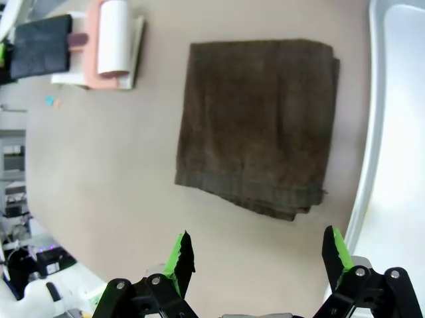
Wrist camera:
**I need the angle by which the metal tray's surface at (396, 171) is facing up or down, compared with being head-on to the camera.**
5 deg down

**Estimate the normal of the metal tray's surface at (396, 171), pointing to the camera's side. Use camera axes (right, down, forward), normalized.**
[-0.46, 0.04, -0.89]

